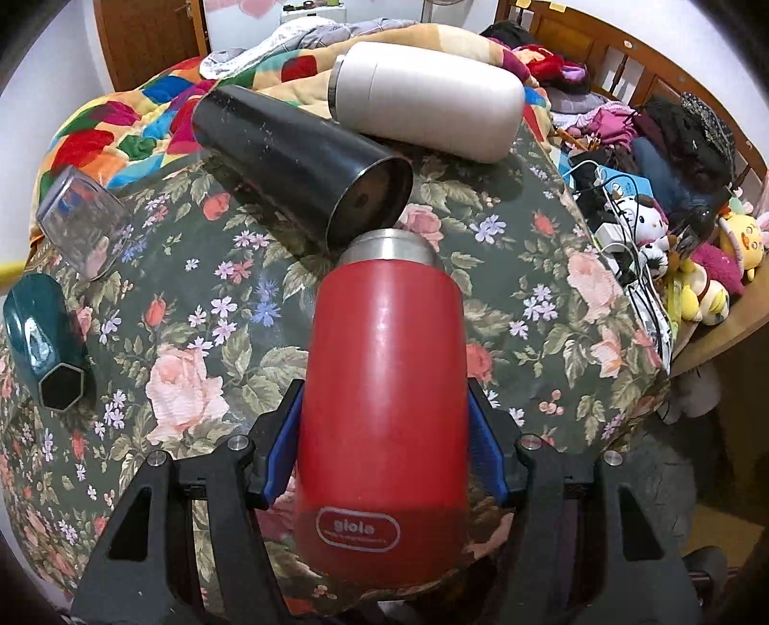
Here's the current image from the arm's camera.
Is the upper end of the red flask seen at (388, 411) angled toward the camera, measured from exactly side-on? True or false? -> false
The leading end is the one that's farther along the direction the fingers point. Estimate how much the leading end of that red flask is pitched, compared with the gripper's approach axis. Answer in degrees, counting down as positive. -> -46
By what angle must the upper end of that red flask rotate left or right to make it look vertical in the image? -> turn it 1° left
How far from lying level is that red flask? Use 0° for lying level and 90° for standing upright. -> 4°
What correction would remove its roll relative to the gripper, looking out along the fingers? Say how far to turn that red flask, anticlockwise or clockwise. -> turn it 2° anticlockwise
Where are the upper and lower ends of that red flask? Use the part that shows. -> (391, 229) and (384, 588)
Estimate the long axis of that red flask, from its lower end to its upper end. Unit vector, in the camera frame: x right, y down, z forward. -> (0.02, -0.88, 0.47)
